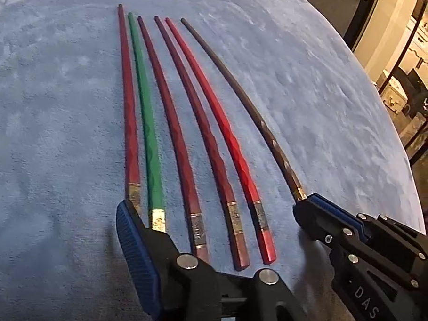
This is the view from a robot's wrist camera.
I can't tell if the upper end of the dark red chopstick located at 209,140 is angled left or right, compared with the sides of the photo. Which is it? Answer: left
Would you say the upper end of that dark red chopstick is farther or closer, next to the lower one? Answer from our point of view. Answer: farther
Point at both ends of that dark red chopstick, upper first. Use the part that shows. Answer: 155,16 and 242,269
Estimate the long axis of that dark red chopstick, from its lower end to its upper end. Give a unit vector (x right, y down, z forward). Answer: (-0.29, -0.84, 0.45)
